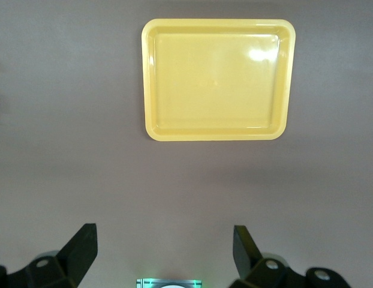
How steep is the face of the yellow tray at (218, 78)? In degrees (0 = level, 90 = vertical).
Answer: 1°.
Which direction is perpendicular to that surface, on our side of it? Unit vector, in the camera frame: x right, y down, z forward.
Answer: x=0.05, y=0.26, z=-0.97
